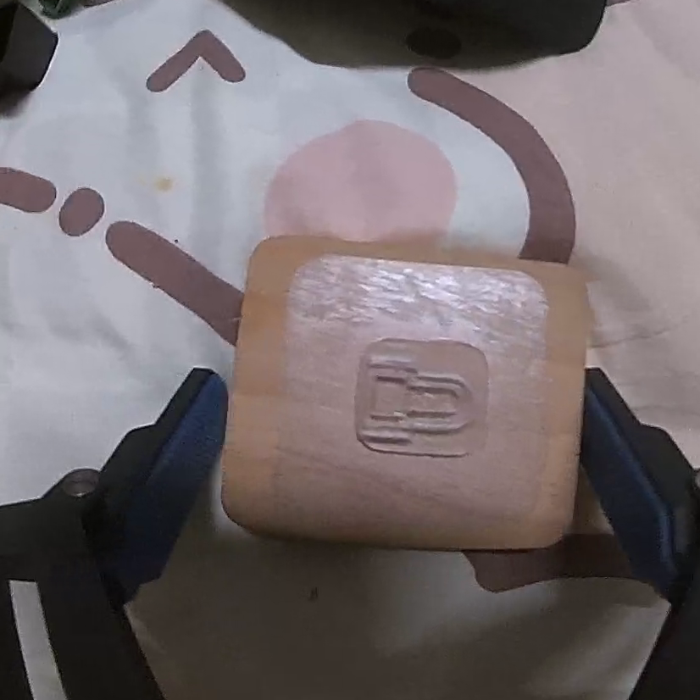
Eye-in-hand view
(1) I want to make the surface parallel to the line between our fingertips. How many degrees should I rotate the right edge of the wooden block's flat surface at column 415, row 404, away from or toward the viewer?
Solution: turn it toward the viewer by 1°
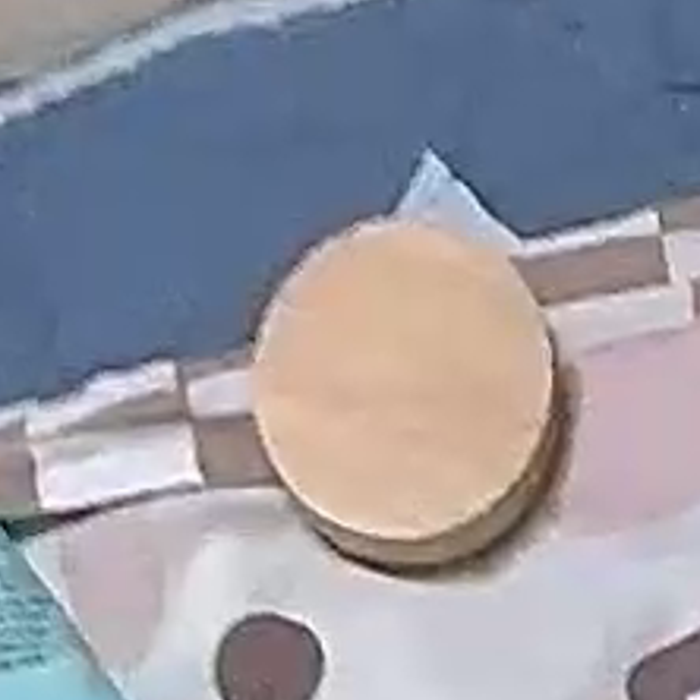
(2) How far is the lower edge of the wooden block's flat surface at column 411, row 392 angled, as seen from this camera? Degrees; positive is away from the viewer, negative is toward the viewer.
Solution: -22
